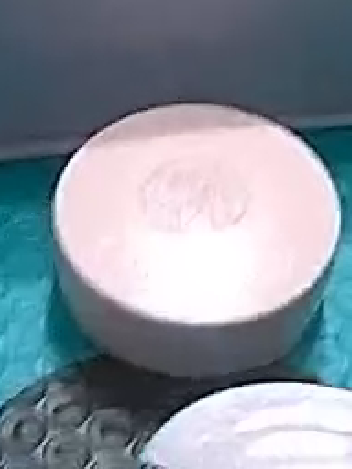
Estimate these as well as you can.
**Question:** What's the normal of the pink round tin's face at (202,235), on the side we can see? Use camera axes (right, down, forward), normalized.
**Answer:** [0.05, -0.60, -0.80]

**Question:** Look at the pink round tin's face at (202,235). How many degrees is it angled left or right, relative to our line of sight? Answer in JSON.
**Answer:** {"direction": "right", "degrees": 5}

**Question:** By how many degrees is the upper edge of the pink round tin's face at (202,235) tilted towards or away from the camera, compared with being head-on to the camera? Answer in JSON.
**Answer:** {"direction": "away", "degrees": 37}

